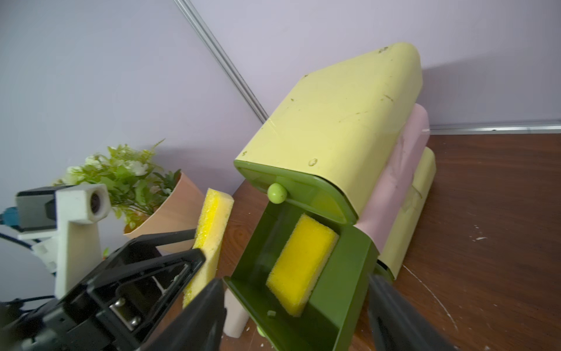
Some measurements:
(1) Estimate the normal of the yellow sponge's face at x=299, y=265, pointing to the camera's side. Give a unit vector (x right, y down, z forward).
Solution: [-0.47, -0.41, -0.78]
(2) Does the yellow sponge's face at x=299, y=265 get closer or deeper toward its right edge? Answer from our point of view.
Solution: closer
